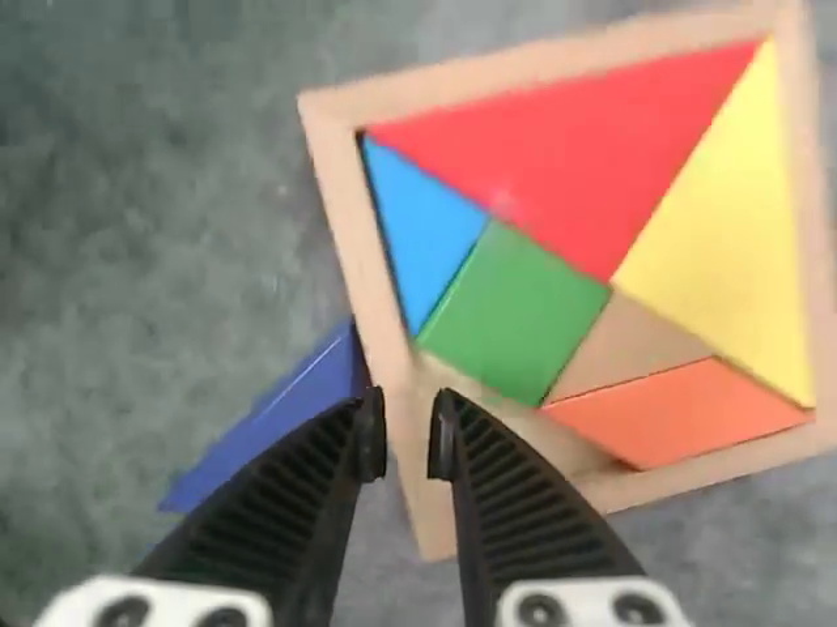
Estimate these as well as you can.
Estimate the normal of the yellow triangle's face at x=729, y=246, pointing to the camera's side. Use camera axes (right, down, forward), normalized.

x=0.09, y=0.19, z=-0.98

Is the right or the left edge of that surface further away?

the right edge

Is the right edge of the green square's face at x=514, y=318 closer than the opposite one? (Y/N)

N

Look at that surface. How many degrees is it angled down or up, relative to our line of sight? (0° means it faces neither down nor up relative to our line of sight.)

12 degrees down

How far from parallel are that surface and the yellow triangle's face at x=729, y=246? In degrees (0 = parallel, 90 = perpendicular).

1 degree

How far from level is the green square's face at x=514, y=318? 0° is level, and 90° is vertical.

4 degrees

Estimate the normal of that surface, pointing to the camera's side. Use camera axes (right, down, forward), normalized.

x=0.10, y=0.20, z=-0.97

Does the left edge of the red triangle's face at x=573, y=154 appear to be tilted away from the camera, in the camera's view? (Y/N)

N

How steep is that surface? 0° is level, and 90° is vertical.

4 degrees

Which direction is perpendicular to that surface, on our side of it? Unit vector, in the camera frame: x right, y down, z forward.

x=0.10, y=0.19, z=-0.98

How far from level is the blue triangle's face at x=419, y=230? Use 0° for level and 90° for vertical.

4 degrees

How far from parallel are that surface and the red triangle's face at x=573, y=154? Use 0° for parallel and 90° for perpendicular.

1 degree

